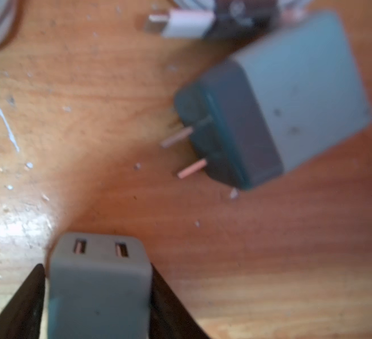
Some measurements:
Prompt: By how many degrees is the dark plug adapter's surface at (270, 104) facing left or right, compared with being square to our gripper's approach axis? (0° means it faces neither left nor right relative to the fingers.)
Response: 1 deg left

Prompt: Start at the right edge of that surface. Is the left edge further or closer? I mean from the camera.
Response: closer

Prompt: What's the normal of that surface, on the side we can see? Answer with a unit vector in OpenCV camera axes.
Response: [0.41, 0.14, -0.90]

